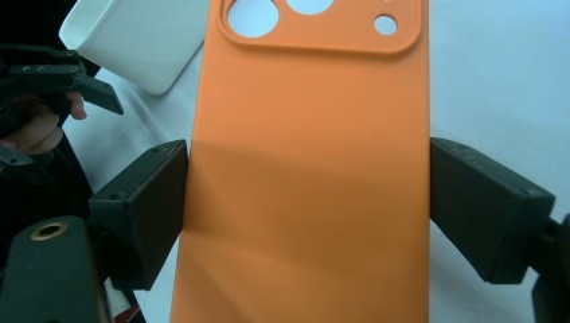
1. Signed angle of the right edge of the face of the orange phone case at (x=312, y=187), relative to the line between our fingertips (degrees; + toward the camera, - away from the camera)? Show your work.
Normal (right, down, forward): x=-0.03, y=-0.10, z=-0.99
Line between the fingertips: x=1.00, y=0.01, z=0.01
Result: 2
